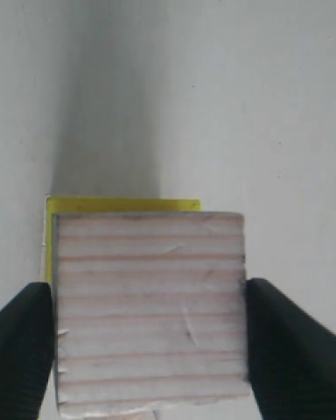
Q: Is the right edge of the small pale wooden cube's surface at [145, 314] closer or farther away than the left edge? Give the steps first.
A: Normal (right, down, forward): x=0.25, y=-0.08, z=-0.96
Result: Farther away.
